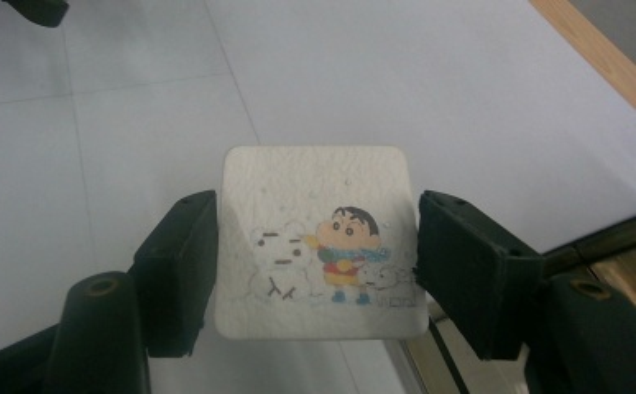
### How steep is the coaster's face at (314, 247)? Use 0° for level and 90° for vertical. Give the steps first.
Normal (right, down, forward): (0.07, -0.36, -0.93)
Up: (0.25, -0.46, -0.85)
Result: 13°

